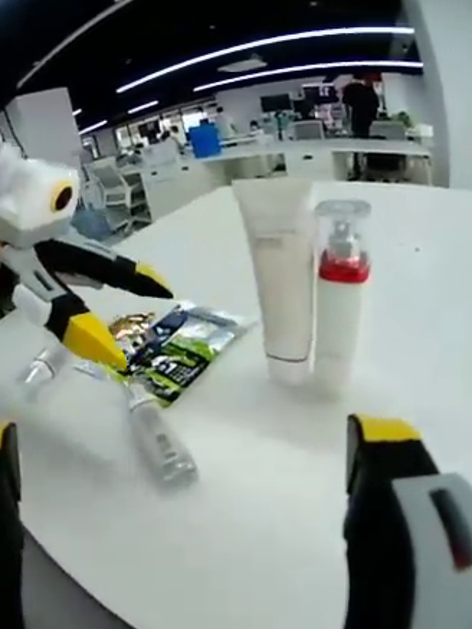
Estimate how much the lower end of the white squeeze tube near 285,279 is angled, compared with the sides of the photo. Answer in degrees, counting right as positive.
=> 4
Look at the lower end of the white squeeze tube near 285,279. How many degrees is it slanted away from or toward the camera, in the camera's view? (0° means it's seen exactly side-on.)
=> away by 29°
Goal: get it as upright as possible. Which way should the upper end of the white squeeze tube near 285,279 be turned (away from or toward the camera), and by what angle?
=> turn it toward the camera by 3°
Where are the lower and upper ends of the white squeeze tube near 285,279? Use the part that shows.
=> 287,384 and 273,175
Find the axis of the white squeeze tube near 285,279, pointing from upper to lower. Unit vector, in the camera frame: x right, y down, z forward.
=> x=0.12, y=0.85, z=0.52
